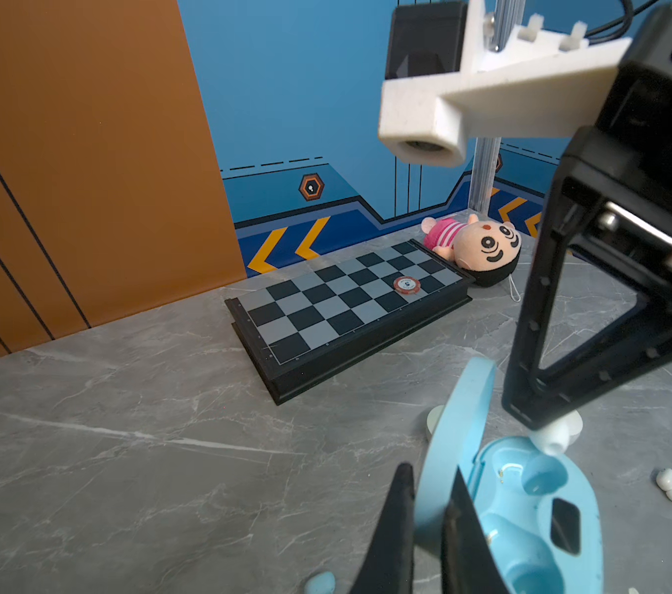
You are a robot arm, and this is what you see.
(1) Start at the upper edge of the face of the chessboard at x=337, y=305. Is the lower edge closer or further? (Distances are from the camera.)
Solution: Closer
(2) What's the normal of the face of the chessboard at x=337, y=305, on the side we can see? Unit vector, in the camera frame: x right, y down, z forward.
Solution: [-0.08, -0.81, -0.58]
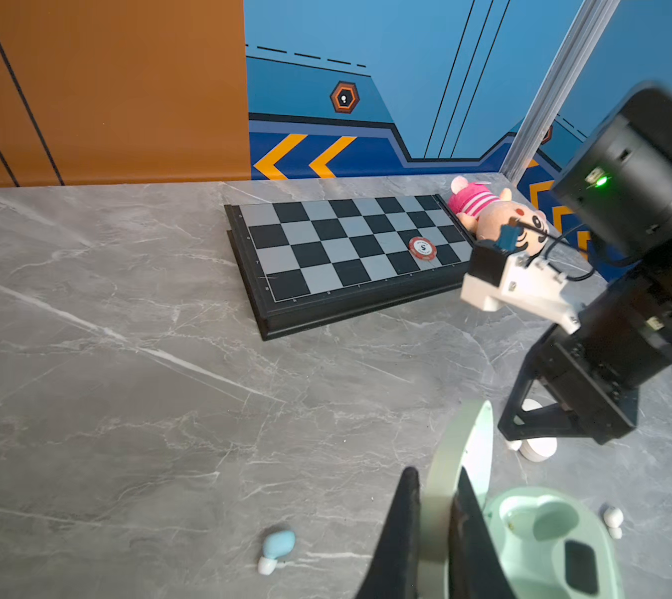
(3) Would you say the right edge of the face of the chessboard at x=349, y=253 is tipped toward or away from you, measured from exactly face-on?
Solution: Away
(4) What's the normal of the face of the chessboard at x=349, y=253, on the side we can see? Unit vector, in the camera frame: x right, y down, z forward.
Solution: [0.13, -0.63, -0.77]
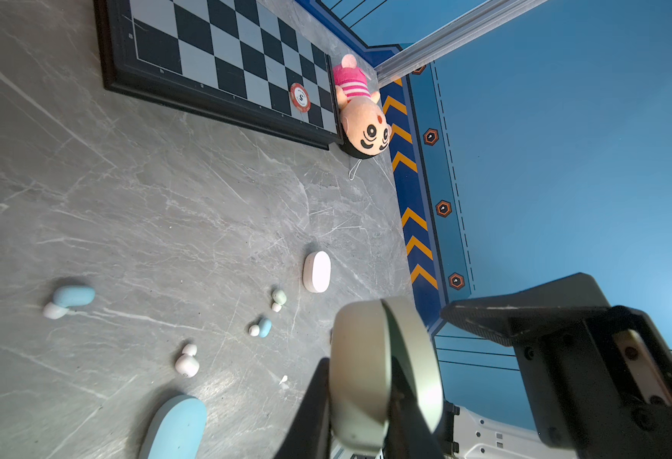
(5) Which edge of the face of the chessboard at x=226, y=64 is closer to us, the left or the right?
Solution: Left
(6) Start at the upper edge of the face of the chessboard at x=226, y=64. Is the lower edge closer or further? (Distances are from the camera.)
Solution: Closer
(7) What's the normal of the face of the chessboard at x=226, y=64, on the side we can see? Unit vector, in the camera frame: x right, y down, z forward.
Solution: [0.77, -0.14, -0.62]
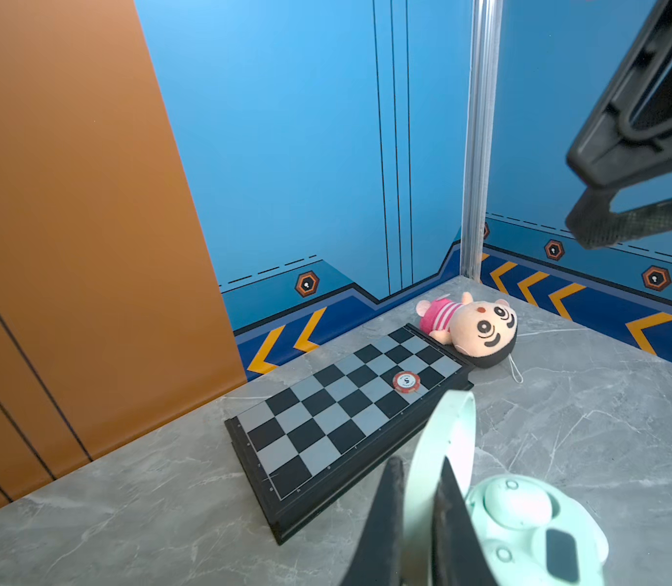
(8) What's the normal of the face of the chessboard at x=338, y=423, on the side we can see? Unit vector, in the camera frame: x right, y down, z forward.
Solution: [-0.12, -0.88, -0.46]
